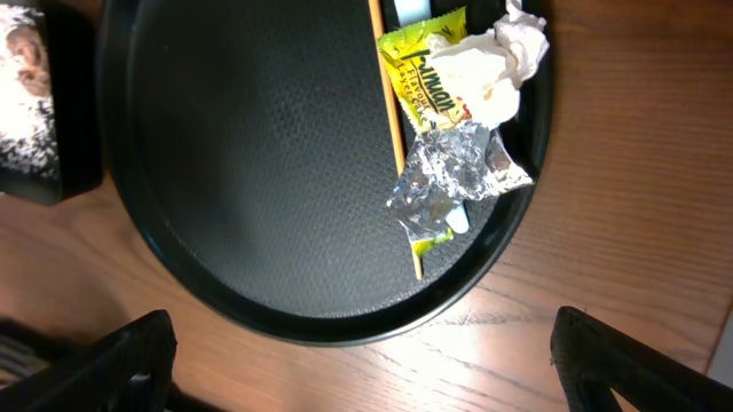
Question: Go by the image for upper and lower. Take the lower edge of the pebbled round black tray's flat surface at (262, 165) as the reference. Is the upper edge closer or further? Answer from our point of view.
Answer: closer

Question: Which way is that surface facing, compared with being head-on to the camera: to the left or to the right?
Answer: left

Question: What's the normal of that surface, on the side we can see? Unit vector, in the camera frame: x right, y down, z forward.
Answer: x=-0.32, y=0.21, z=-0.92

